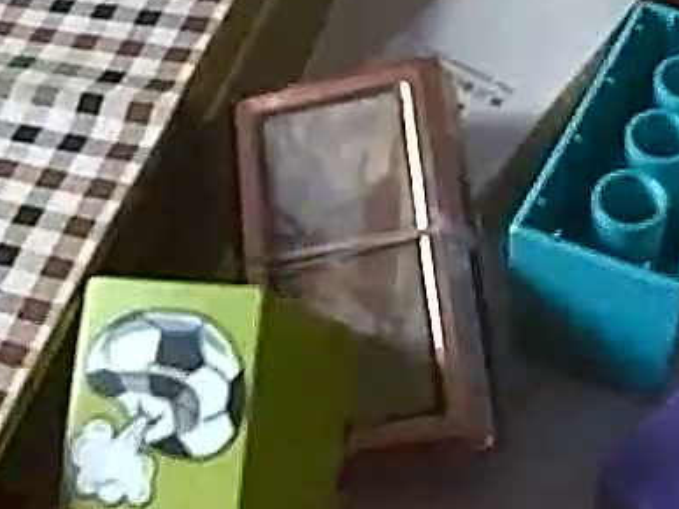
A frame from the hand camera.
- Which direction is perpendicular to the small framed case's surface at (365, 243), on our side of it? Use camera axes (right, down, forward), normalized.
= [-0.28, -0.25, -0.93]
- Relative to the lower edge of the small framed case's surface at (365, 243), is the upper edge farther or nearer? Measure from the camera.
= farther
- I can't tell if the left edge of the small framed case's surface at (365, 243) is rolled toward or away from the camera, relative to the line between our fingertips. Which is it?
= away from the camera
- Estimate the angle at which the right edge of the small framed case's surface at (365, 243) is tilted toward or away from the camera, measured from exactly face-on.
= 16° toward the camera
